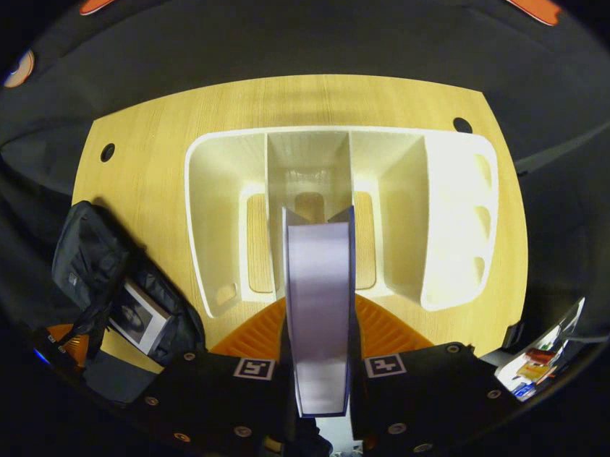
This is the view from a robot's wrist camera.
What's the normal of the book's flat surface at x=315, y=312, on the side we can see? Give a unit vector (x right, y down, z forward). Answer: [-0.03, -0.13, -0.99]
